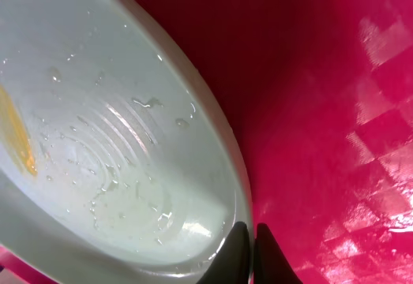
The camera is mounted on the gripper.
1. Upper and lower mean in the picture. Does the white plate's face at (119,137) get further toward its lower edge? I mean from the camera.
yes
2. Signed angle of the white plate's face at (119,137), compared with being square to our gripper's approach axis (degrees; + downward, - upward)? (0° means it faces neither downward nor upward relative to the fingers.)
5
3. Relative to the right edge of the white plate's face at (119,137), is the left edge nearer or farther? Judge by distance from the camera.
farther
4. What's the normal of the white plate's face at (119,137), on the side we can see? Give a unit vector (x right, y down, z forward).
x=-0.41, y=0.48, z=-0.77
